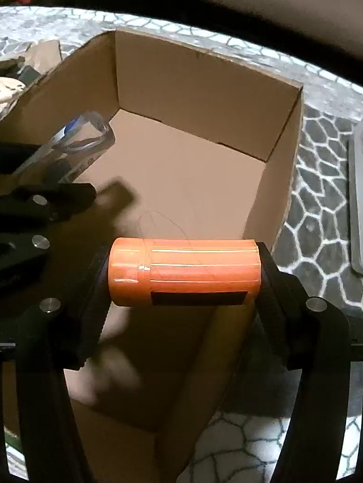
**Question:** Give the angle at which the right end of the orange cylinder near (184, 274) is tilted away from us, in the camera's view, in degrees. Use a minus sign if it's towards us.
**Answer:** 3

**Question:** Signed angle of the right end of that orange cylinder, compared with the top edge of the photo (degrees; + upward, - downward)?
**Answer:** -1

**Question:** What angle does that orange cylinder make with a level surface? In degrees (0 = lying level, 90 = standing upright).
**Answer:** 3°

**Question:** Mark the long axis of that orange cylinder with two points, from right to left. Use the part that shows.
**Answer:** (260, 273) and (108, 270)

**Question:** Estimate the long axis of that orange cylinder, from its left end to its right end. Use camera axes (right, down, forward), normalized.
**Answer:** (1.00, 0.02, 0.04)

